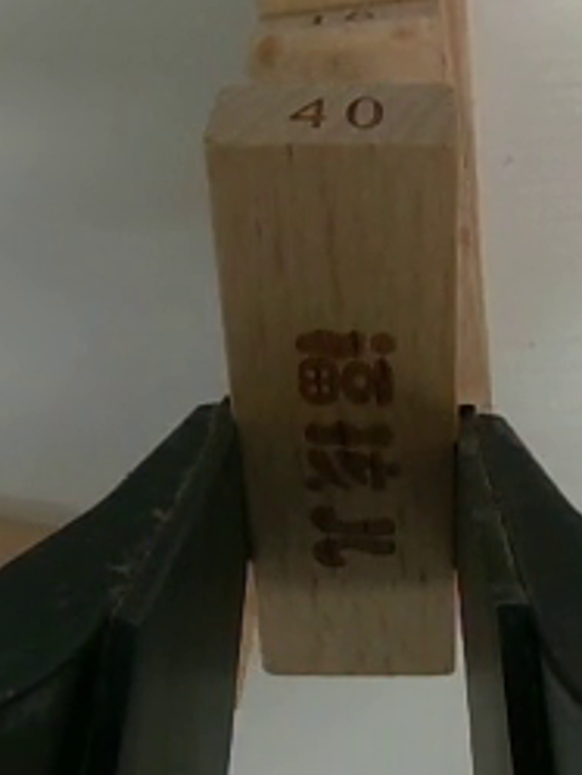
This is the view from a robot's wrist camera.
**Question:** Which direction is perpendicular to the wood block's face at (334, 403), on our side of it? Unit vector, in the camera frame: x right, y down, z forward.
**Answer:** (-0.08, 0.52, -0.85)

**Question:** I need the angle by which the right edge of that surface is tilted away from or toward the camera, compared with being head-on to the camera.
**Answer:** Toward by 4°

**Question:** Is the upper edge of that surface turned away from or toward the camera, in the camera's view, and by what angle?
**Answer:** Toward by 32°

